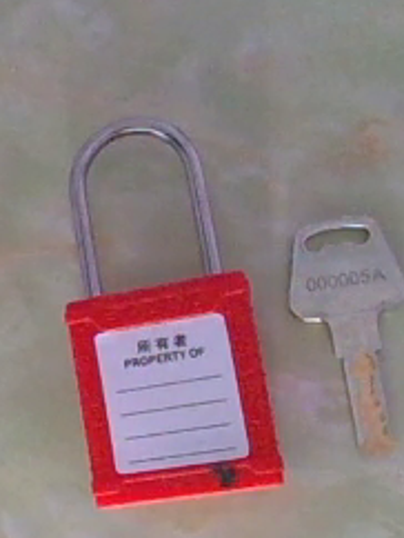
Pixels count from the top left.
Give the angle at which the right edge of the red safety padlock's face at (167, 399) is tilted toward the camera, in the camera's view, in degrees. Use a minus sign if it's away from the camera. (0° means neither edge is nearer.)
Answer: 2
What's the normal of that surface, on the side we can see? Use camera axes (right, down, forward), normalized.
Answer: [-0.01, -0.20, -0.98]
